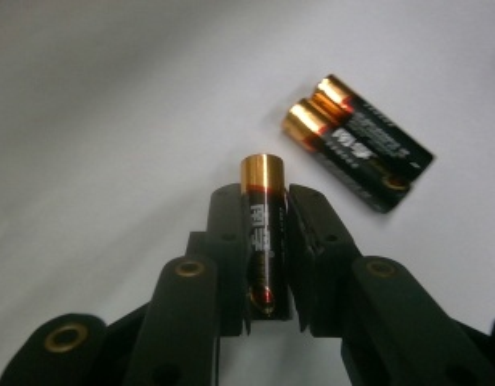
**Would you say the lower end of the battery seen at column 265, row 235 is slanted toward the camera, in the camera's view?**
yes

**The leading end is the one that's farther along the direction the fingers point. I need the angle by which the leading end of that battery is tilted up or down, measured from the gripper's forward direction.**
56 deg up

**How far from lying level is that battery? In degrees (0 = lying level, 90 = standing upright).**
5 deg

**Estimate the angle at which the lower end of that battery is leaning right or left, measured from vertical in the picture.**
3 deg right

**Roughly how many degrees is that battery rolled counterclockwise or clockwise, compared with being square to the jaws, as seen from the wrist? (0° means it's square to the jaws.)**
2 deg counterclockwise

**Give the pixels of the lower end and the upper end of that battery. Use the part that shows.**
column 269, row 319 and column 261, row 154

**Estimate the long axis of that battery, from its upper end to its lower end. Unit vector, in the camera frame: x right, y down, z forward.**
(0.04, 0.96, -0.29)

